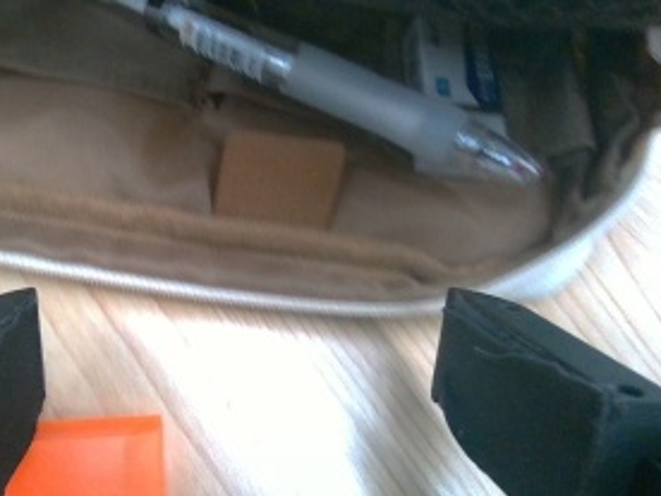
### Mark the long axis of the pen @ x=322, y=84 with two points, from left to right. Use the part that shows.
x=115, y=2 and x=542, y=172

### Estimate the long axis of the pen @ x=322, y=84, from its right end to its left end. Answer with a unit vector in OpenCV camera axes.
x=-0.88, y=-0.46, z=0.13

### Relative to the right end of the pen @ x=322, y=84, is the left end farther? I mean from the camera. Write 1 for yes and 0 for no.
1

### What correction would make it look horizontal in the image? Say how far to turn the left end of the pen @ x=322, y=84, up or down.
Turn it down by 22°.

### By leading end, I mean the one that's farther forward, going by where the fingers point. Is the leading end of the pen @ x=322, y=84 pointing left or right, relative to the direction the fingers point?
Left.

